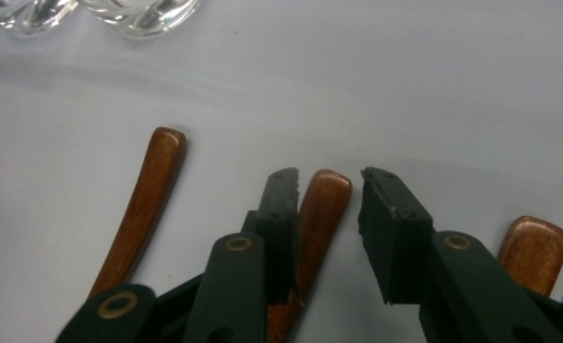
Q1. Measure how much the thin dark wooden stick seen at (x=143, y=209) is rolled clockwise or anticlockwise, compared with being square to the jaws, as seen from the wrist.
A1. clockwise by 23 degrees

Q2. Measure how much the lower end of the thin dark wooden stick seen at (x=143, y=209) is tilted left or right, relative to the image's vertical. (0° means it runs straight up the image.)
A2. left by 23 degrees

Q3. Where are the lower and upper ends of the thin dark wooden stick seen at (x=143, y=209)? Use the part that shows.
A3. (x=105, y=299) and (x=177, y=131)

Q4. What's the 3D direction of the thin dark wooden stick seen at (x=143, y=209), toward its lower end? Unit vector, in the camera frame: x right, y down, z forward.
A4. x=-0.37, y=0.93, z=-0.05

